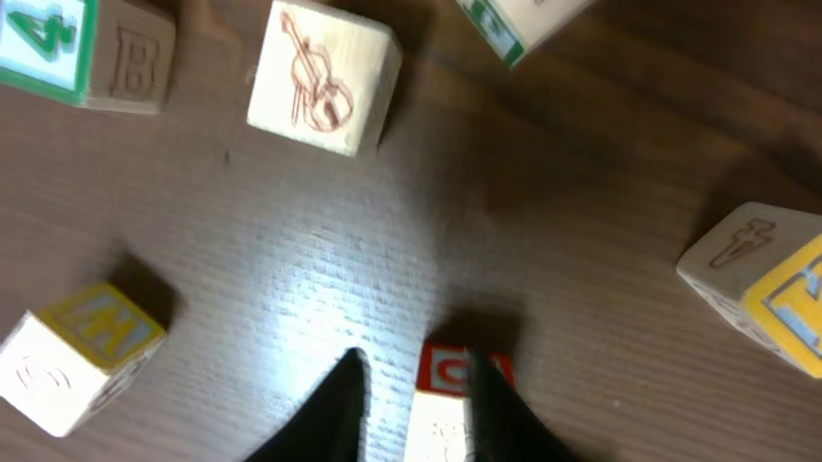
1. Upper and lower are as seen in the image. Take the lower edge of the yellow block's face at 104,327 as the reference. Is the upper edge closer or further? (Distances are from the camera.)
further
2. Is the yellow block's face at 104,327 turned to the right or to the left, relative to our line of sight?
to the right
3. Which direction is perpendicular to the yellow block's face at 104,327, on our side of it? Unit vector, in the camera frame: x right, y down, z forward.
[0.64, -0.71, -0.28]
